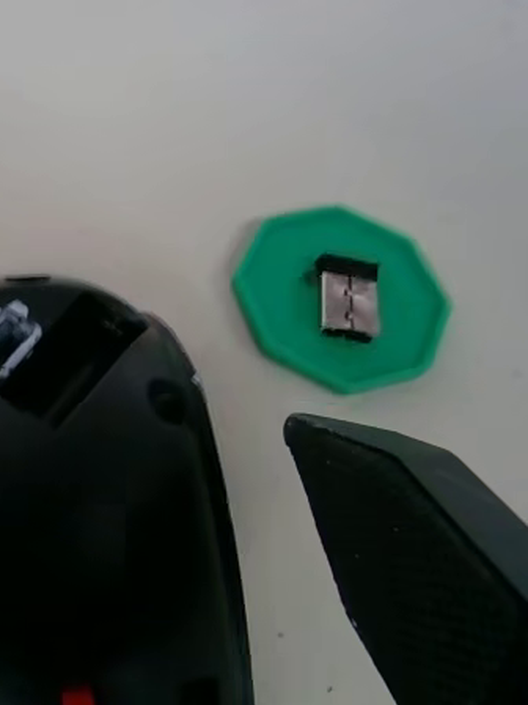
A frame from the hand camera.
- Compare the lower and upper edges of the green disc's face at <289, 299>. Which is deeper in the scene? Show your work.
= Normal (right, down, forward): x=0.36, y=-0.44, z=-0.83
Result: the upper edge
